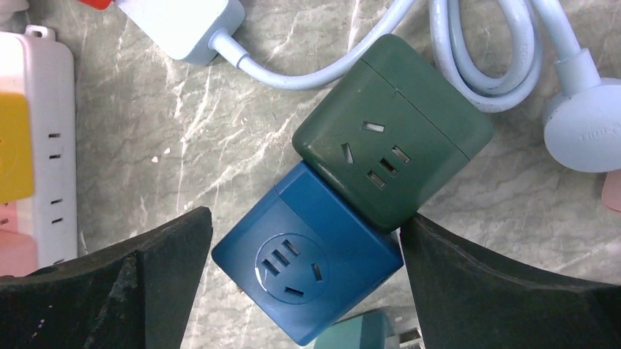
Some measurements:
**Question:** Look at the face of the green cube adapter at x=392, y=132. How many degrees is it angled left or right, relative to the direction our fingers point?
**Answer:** Left by 10 deg.

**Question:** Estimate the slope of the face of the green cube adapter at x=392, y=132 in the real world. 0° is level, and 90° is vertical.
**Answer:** 3 deg.

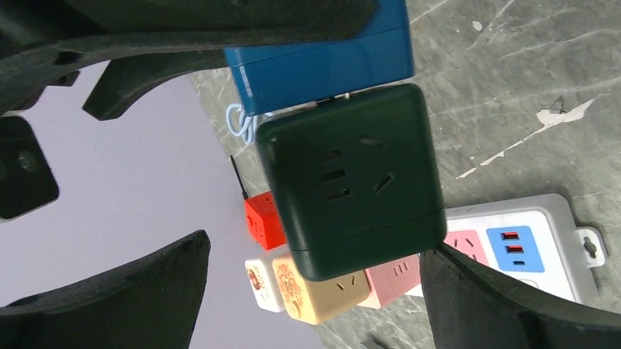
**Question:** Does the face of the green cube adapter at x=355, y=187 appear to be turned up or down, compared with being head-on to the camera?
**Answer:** Down.

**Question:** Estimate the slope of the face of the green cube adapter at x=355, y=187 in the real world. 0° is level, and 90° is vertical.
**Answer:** 61 deg.

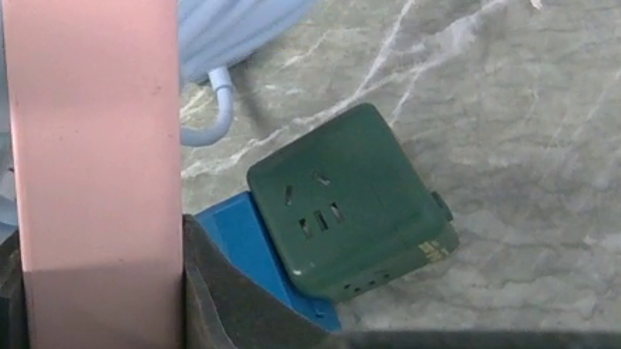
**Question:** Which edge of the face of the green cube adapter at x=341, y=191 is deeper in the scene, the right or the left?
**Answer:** Left.

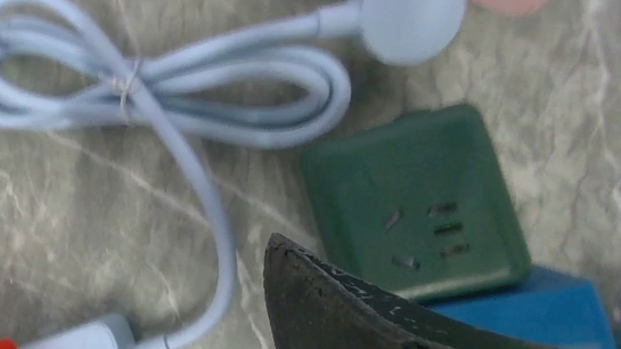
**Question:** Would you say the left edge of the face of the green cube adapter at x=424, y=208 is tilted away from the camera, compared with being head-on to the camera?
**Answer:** No.

